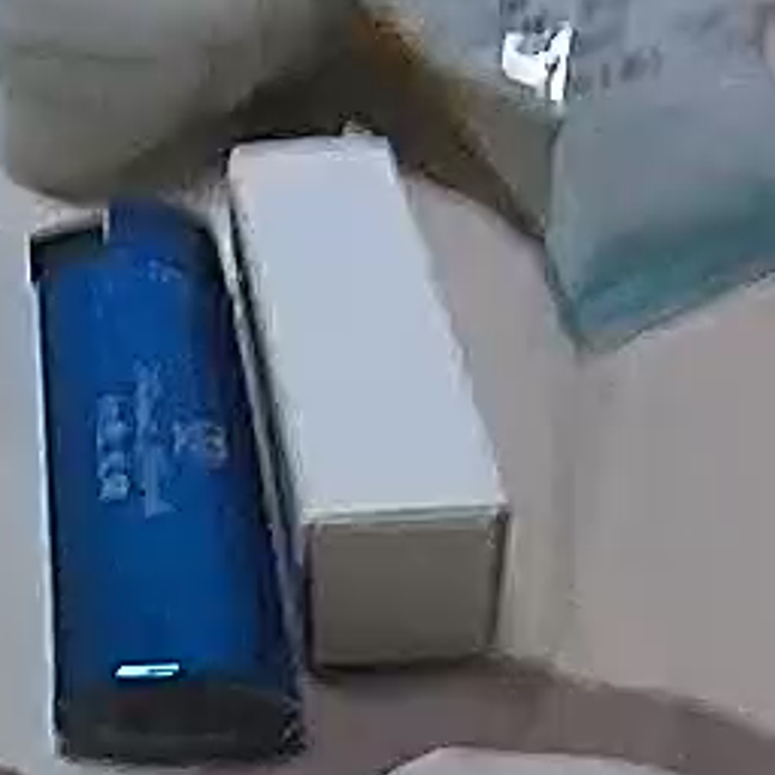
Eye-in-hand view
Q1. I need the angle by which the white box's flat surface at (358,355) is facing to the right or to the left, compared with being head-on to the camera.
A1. 0°.

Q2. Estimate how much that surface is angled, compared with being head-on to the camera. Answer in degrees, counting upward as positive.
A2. 53

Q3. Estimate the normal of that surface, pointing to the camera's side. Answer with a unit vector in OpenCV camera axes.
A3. [0.02, -0.79, -0.61]

